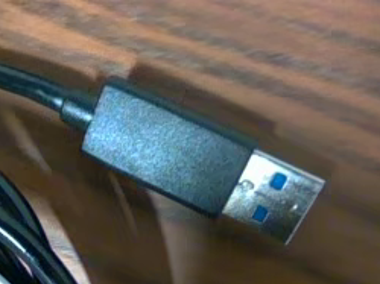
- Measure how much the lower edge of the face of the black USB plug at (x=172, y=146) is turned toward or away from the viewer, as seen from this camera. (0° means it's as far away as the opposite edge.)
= 3 deg toward the viewer
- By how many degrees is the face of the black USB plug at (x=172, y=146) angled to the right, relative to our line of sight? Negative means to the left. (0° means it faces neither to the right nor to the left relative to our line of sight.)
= -5
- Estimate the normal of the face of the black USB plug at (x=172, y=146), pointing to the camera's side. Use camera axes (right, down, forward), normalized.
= (-0.06, -0.06, -1.00)
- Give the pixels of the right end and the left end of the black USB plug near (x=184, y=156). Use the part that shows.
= (x=304, y=217) and (x=68, y=98)
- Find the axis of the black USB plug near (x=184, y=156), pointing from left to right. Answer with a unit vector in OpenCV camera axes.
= (0.89, 0.46, -0.07)
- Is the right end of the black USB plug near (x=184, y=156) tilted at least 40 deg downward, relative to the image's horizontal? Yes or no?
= No
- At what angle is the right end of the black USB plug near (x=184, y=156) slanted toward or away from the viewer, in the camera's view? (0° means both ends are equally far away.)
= 4 deg toward the viewer
